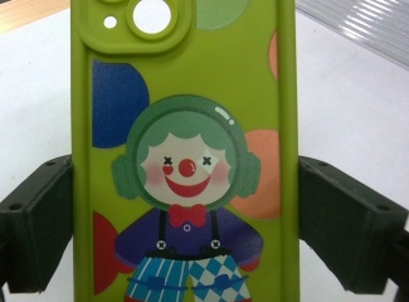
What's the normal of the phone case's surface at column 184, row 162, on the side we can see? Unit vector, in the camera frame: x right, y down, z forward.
x=0.14, y=0.04, z=-0.99
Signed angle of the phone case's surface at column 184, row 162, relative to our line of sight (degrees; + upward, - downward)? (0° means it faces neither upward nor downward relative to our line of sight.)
-5
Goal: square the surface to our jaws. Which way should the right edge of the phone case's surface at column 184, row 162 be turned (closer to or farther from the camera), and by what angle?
Turn it farther from the camera by 1 degree
